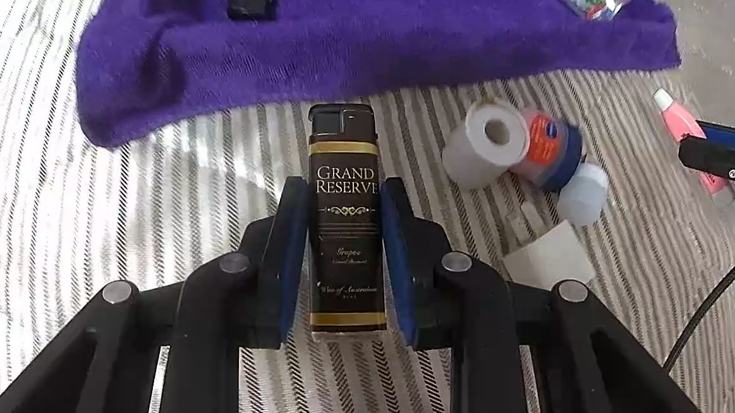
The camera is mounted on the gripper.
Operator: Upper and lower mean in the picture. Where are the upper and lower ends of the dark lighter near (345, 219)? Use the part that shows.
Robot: (338, 103) and (352, 334)
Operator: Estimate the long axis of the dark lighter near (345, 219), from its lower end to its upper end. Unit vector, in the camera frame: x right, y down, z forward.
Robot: [-0.08, -0.98, 0.20]
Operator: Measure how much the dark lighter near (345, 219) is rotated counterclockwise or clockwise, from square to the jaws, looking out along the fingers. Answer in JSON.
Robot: {"direction": "counterclockwise", "degrees": 4}
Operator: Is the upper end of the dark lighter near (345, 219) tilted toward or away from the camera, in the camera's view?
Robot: away
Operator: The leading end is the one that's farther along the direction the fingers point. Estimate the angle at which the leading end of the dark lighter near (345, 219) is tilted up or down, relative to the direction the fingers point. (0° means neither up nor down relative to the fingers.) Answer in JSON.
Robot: {"direction": "up", "degrees": 46}
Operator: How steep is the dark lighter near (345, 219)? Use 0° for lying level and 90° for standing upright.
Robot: 4 degrees
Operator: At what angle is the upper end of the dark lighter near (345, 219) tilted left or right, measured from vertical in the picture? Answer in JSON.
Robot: {"direction": "left", "degrees": 3}
